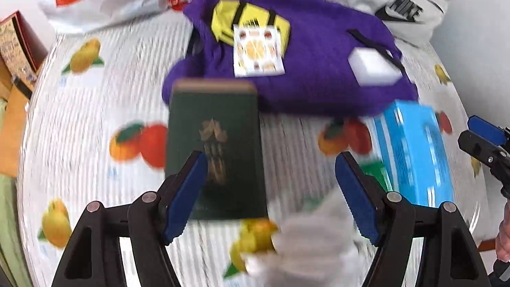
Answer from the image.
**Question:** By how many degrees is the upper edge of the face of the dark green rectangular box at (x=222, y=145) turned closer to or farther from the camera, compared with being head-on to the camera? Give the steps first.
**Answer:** Normal (right, down, forward): [0.15, -0.28, -0.95]
Result: Farther by 16°.

